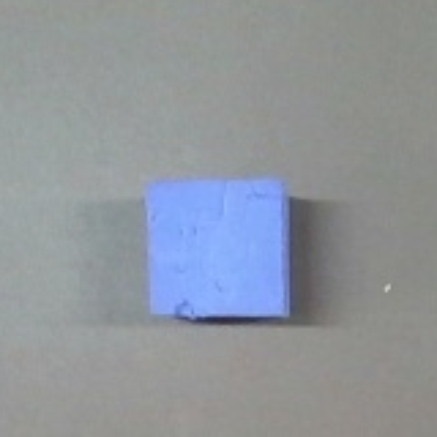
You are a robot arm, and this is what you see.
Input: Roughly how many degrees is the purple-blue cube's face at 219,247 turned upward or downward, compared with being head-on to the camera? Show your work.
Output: Normal (right, down, forward): x=-0.10, y=-0.07, z=-0.99
Result: 3 degrees up.
